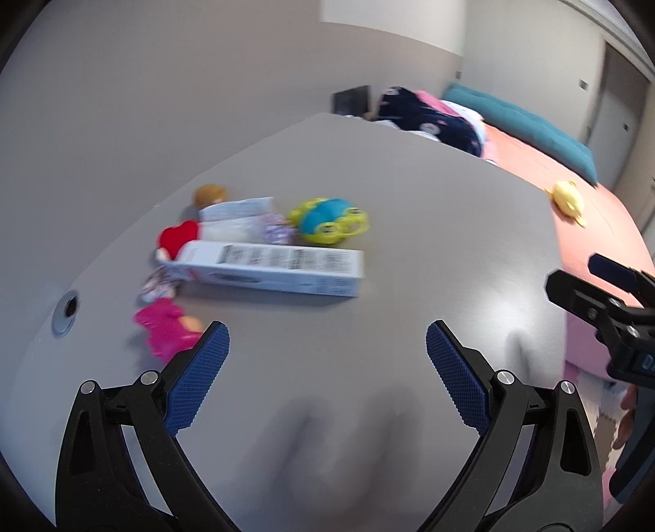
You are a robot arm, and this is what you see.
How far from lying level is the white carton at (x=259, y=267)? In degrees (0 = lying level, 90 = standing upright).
3°
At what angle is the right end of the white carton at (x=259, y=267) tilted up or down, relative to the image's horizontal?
down by 5°
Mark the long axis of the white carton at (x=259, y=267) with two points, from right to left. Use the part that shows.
(x=363, y=275) and (x=157, y=257)
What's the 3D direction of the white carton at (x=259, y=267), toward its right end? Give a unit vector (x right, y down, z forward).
(1.00, 0.08, 0.00)
